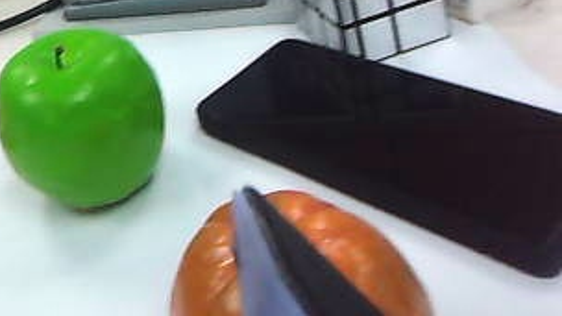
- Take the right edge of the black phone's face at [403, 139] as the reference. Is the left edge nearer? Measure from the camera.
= No.
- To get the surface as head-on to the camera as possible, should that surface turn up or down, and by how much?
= Turn it 52° down.
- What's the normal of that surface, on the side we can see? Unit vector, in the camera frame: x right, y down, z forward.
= x=-0.16, y=-0.77, z=-0.62
